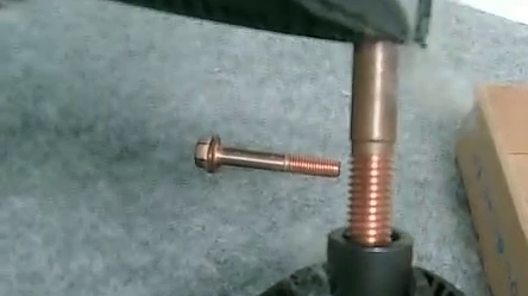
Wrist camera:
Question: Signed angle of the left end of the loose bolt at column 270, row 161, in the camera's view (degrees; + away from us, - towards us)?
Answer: 3

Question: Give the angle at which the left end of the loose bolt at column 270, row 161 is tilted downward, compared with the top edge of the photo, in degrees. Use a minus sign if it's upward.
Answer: -7

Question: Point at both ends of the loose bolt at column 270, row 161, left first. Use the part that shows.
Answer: column 194, row 152 and column 341, row 170

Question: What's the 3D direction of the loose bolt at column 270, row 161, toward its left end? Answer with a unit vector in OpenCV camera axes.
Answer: x=-0.99, y=-0.12, z=0.07

